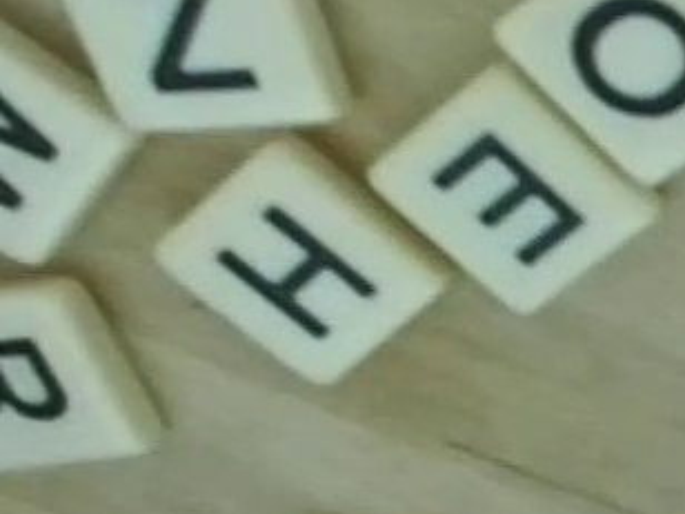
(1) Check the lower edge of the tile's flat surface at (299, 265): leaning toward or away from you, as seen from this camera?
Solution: Away.
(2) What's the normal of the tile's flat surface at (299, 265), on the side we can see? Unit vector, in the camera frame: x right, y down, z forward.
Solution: [-0.44, 0.42, -0.79]
